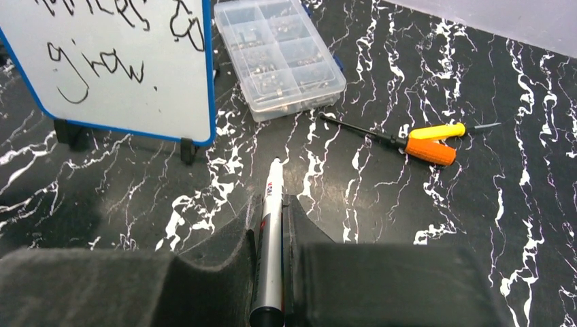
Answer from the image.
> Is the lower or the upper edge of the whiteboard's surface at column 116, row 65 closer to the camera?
Upper.
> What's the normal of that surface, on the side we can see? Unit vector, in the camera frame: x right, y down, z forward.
[-0.07, 0.71, -0.70]
